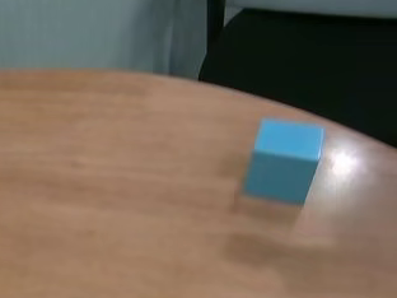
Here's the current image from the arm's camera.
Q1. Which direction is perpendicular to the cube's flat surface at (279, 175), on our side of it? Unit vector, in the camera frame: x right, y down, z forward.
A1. [-0.19, 0.59, -0.78]

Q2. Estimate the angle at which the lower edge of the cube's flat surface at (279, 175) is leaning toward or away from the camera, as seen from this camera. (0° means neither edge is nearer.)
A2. 39 degrees away

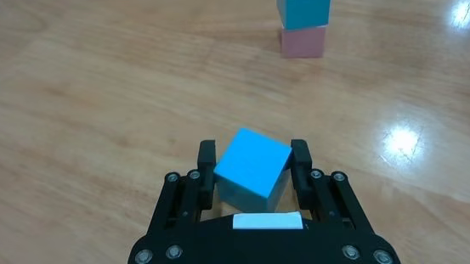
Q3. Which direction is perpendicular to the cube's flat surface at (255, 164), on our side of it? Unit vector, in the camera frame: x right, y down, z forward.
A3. [-0.06, -0.58, -0.81]

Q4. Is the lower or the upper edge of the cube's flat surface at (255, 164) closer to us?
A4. lower

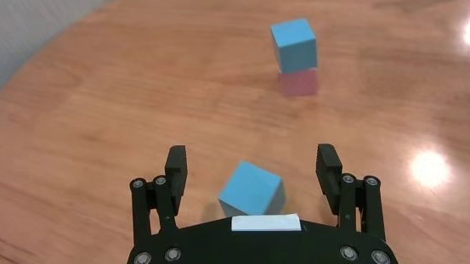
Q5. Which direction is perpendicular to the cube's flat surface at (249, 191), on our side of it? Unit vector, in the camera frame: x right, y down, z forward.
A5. [-0.19, -0.60, -0.78]

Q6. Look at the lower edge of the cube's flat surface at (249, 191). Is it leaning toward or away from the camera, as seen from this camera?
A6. toward

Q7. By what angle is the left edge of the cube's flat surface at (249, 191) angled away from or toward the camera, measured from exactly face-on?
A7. 10 degrees away

